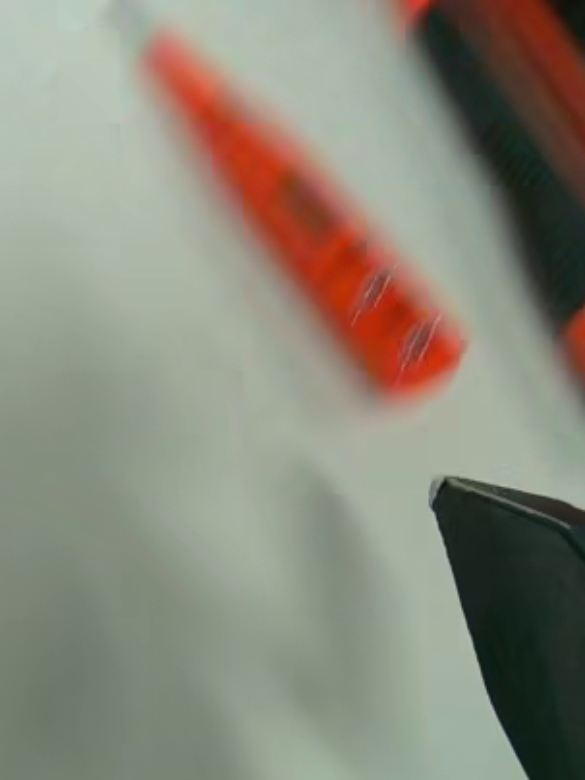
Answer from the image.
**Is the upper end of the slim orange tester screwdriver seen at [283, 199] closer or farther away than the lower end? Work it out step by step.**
Ends: upper [120, 0]; lower [434, 386]
Axis, lower to upper (right, down, forward): (-0.55, -0.77, 0.32)
Result: farther away

